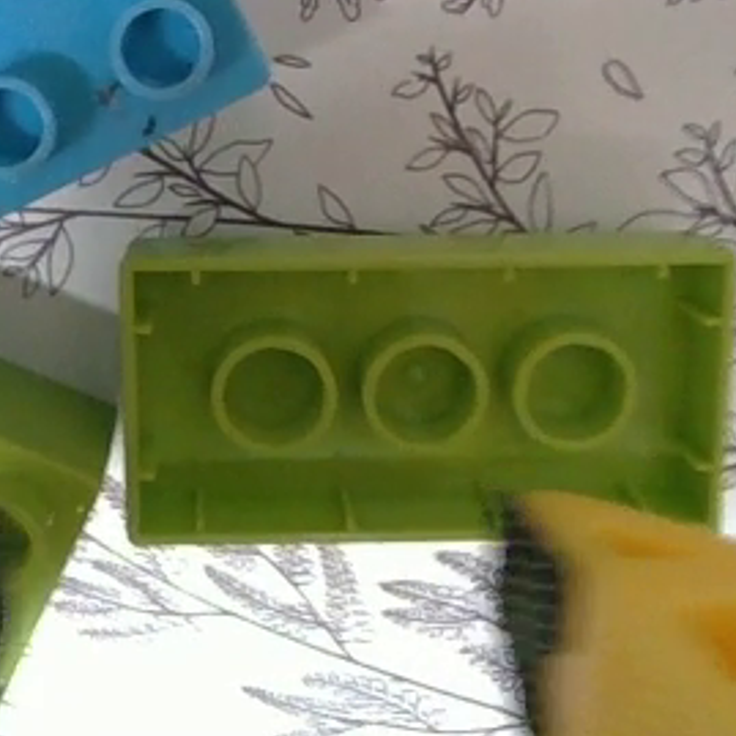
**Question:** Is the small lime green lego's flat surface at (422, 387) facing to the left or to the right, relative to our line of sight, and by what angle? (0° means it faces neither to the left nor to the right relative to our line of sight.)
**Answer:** 10° right

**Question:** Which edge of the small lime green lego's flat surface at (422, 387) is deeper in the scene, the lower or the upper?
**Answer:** lower

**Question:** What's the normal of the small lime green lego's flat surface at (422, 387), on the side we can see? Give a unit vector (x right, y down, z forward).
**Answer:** (0.11, 0.36, -0.93)

